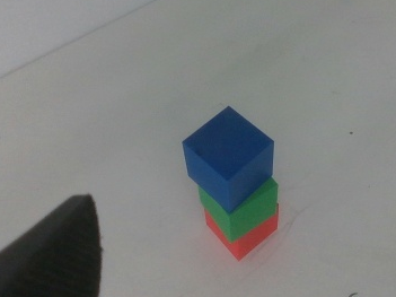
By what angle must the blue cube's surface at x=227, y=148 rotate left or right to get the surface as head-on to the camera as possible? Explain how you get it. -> Normal (right, down, forward): [-0.13, -0.52, -0.84]
Result: turn it 5° right
